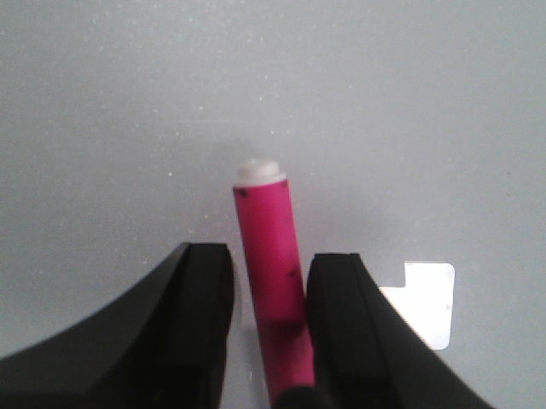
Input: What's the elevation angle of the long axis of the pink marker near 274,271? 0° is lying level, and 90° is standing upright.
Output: 3°
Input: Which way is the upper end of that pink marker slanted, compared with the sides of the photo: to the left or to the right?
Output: left
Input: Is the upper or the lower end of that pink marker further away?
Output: lower
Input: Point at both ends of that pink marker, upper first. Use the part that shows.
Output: 255,159 and 294,398
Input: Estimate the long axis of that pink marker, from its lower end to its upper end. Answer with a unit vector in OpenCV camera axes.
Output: x=-0.15, y=-0.97, z=-0.21
